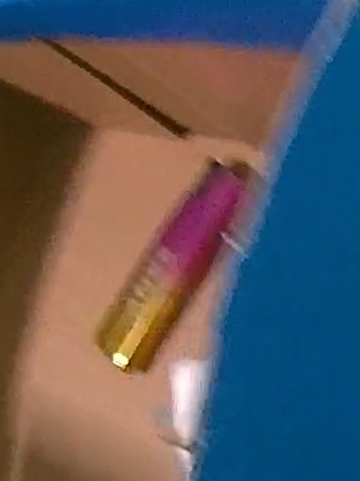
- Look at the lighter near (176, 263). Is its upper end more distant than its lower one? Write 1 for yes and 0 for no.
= 0
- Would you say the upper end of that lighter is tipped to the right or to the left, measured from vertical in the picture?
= right
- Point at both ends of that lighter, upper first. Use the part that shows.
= (243, 162) and (115, 367)
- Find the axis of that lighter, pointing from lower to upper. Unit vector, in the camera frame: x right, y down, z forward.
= x=0.53, y=-0.83, z=-0.16
